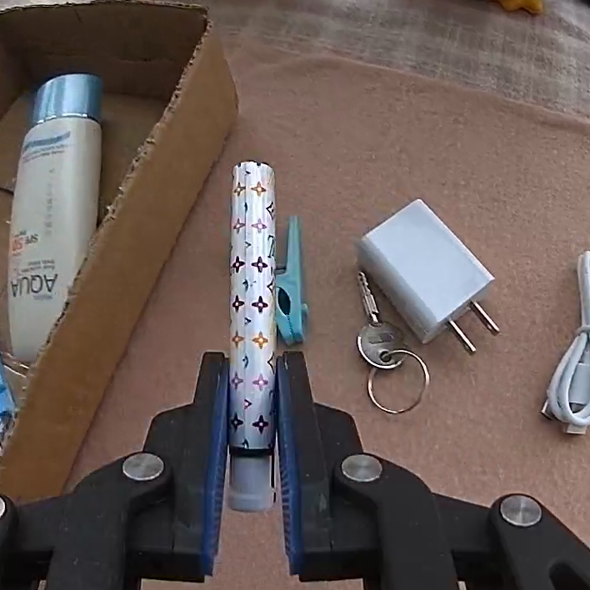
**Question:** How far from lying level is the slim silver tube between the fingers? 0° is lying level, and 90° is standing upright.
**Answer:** 3°

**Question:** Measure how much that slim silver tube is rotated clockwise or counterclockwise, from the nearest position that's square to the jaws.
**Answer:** 0°

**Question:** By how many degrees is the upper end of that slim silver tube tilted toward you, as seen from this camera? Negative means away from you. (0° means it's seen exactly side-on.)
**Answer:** -15

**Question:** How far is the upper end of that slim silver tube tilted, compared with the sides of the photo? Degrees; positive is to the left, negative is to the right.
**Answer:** 0

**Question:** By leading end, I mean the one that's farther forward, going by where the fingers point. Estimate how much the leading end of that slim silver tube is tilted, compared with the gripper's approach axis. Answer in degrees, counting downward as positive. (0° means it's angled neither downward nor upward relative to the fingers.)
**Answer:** -51

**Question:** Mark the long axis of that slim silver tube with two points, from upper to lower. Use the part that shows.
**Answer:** (253, 161) and (252, 512)

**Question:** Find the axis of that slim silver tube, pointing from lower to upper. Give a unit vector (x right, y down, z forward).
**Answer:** (-0.03, -0.95, 0.30)

